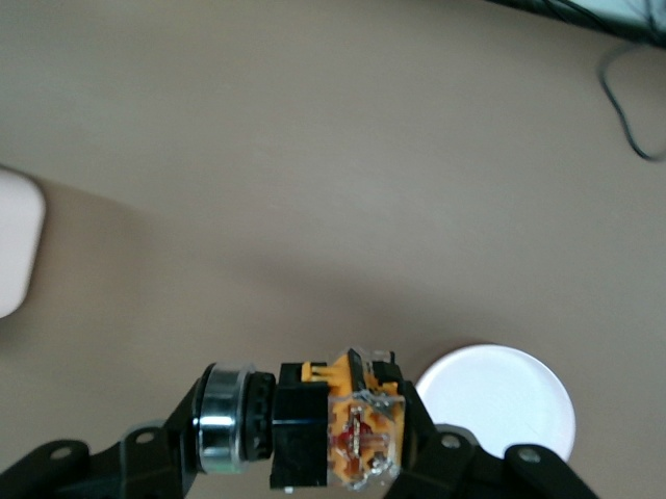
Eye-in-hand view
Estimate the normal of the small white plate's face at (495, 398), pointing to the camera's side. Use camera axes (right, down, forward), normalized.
x=-0.12, y=0.04, z=-0.99
